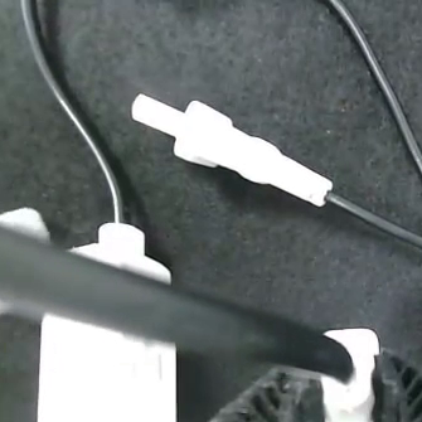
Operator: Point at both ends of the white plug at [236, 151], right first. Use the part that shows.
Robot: [329, 193] and [133, 104]
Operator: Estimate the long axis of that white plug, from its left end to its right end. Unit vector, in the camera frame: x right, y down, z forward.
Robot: x=0.90, y=0.39, z=-0.20
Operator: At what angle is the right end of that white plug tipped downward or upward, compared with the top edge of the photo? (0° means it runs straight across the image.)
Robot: down by 25°
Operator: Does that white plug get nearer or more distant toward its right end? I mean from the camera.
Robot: nearer
